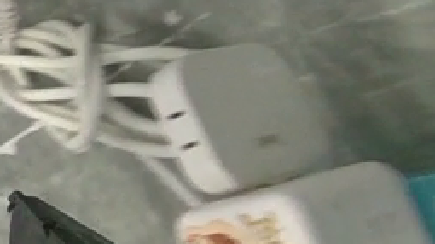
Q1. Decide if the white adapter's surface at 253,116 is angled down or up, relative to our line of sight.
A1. Up.

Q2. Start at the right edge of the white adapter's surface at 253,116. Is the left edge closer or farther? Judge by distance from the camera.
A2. Closer.

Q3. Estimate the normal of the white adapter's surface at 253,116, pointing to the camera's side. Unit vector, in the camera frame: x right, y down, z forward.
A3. (0.68, -0.31, -0.67)

